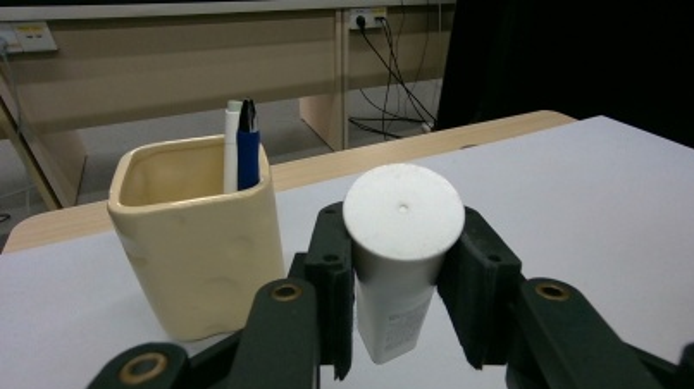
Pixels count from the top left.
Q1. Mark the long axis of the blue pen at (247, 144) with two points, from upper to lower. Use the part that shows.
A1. (248, 98) and (247, 188)

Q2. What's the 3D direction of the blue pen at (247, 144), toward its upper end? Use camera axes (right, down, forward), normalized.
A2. [0.13, -0.87, -0.48]

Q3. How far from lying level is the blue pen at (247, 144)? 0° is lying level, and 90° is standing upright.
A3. 81 degrees

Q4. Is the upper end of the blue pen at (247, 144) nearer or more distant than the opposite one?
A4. nearer

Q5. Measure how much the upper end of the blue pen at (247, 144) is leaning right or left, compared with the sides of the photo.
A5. 0 degrees

